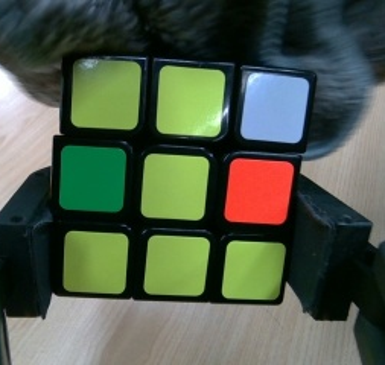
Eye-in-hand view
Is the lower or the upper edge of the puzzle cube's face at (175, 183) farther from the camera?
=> lower
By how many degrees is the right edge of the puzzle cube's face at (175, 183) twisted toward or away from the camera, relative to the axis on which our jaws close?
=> away by 1°
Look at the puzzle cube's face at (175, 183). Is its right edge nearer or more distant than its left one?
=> more distant
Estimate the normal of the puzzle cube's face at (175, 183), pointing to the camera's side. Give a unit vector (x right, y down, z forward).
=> [0.20, 0.14, -0.97]
